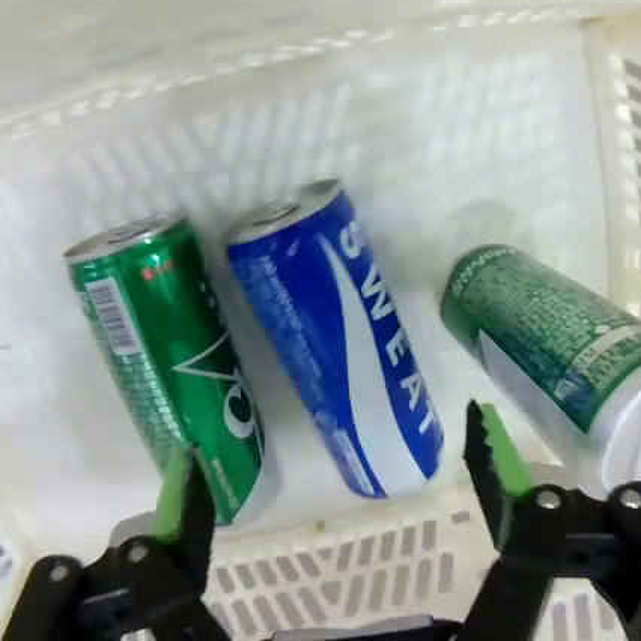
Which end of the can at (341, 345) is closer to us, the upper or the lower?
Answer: Upper
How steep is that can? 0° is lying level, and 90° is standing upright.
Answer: 0°
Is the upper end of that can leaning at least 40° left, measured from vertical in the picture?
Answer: No
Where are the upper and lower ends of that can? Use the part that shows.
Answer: (271, 200) and (411, 490)
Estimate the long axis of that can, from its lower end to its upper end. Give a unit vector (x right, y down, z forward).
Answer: x=-0.41, y=-0.83, z=-0.38
